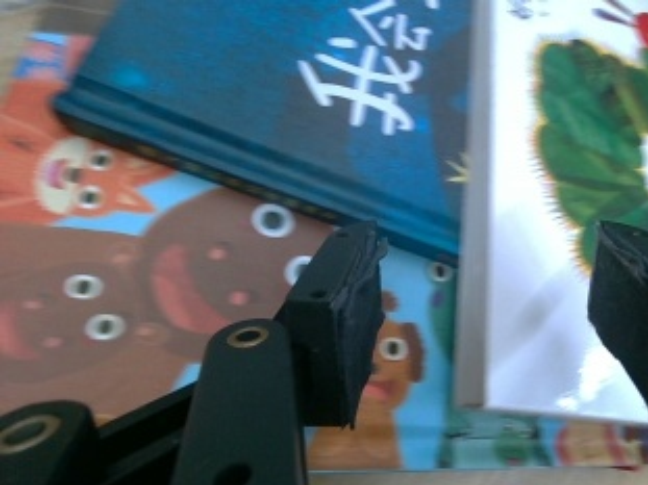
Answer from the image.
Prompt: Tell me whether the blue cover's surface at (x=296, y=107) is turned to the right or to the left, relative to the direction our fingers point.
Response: right

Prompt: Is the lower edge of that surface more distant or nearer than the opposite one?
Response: nearer

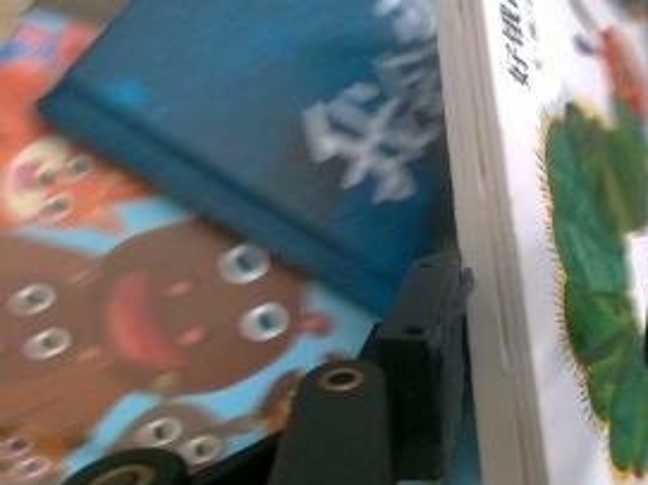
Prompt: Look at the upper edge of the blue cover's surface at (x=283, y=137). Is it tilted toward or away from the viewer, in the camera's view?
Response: away

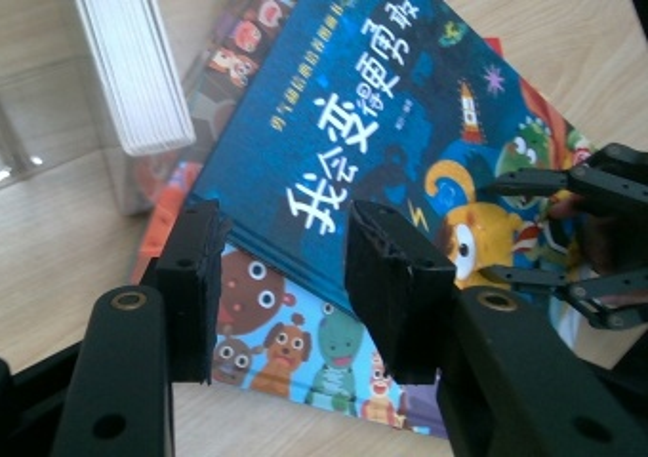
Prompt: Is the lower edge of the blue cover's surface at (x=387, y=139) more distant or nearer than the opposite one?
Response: nearer

